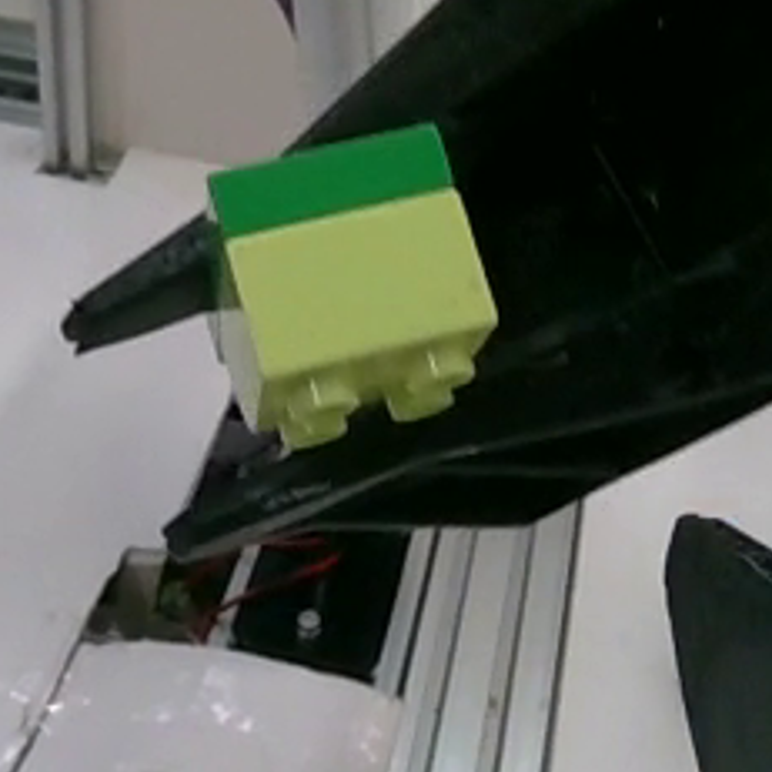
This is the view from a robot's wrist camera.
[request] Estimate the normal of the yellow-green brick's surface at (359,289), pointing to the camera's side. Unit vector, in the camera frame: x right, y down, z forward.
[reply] [0.11, -0.26, -0.96]
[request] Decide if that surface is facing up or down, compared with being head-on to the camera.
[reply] Up.
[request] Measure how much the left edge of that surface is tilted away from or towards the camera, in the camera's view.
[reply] Towards by 6°.
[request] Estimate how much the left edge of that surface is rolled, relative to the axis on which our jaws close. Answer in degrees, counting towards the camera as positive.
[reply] 5
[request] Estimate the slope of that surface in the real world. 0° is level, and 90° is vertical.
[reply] 35°.
